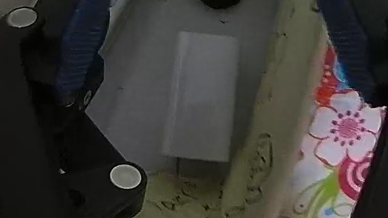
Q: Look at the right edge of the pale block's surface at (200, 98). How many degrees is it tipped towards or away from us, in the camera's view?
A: 4 degrees towards us
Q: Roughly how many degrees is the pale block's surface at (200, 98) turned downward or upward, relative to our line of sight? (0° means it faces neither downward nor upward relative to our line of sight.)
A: 4 degrees upward
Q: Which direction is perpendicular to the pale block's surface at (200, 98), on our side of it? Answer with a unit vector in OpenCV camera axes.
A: x=-0.09, y=-0.05, z=-0.99
